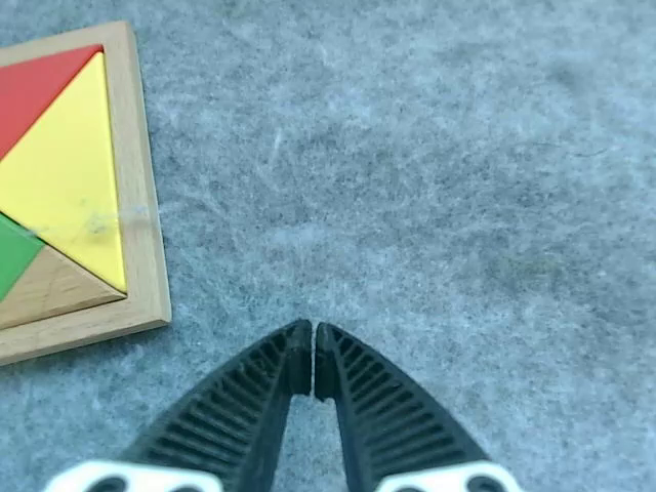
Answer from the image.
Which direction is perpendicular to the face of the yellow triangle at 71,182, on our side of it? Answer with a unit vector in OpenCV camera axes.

(-0.06, -0.29, -0.95)

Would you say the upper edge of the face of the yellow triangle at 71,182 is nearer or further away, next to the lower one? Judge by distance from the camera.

further away

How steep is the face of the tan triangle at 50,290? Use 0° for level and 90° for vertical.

0°

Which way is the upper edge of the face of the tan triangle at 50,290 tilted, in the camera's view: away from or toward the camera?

away

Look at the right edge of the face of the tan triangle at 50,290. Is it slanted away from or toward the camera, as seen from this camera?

toward

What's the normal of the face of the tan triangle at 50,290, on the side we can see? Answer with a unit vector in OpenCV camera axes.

(-0.09, -0.28, -0.96)

